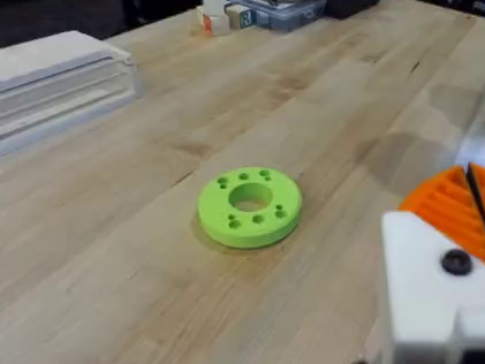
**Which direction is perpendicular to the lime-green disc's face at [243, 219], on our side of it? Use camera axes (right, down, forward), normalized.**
(-0.06, -0.75, -0.66)

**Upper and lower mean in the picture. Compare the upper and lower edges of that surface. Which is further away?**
The upper edge

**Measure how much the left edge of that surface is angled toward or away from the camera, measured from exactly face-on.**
5° away from the camera

